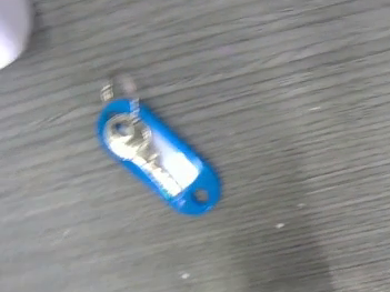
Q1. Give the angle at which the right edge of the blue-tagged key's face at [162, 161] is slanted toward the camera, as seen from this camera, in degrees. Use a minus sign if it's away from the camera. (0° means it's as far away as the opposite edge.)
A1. 21

